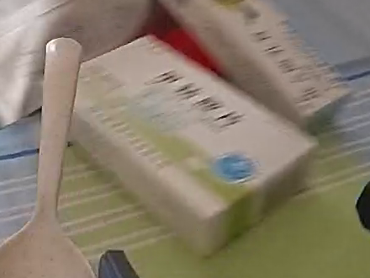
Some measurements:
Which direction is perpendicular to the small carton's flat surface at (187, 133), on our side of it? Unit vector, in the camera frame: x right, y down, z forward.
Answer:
(0.07, -0.76, -0.65)
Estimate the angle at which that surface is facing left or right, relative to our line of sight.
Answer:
6° right
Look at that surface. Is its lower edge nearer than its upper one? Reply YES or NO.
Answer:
YES
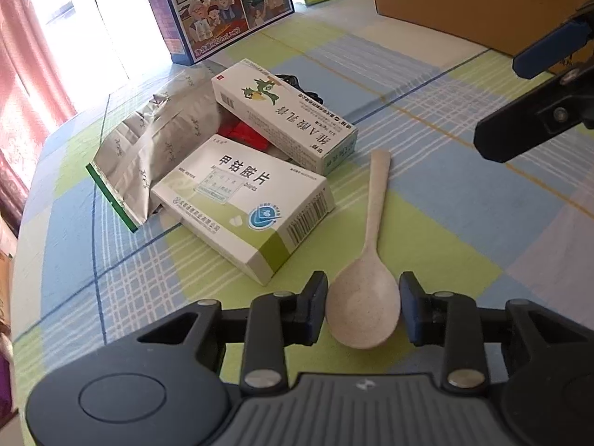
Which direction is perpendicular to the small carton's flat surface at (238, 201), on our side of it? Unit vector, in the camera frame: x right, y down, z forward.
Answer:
(-0.26, -0.62, -0.74)
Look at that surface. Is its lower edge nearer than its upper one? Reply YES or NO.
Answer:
YES
